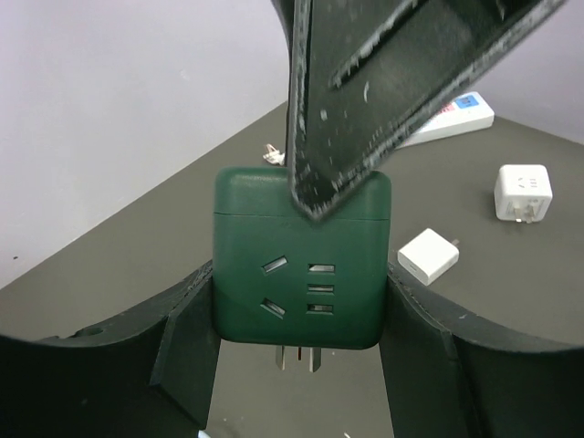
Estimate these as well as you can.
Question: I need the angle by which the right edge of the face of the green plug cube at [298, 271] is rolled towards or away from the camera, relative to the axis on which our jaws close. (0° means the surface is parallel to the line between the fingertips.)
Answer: Towards by 2°

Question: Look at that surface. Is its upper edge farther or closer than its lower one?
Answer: Closer

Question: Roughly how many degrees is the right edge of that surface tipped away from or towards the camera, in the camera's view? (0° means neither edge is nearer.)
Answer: Towards by 3°

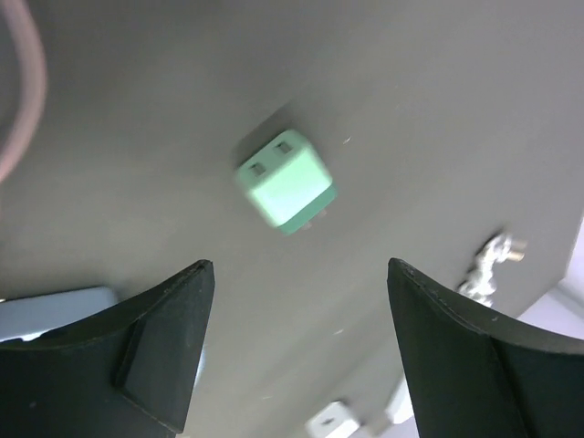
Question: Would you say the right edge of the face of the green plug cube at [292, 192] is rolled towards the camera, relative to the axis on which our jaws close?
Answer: Nope

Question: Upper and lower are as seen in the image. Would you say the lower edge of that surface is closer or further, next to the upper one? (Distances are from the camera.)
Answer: Further

